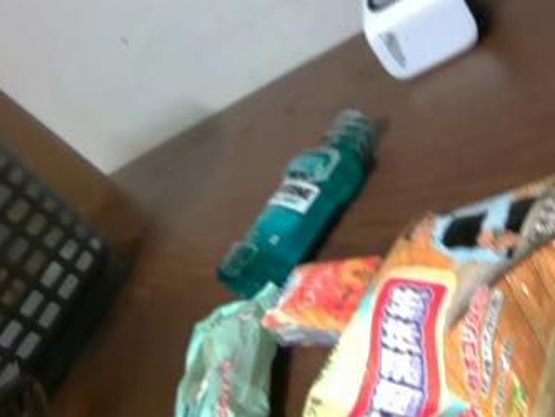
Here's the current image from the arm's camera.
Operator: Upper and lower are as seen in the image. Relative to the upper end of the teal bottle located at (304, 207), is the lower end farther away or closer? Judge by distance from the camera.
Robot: Closer.
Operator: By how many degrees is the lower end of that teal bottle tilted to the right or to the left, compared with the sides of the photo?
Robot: Left by 38°.
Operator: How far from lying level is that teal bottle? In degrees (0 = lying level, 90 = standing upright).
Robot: 4°.
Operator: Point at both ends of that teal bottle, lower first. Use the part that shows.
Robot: (236, 293) and (372, 121)
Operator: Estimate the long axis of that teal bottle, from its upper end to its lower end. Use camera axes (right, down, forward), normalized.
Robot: [-0.61, 0.75, -0.27]
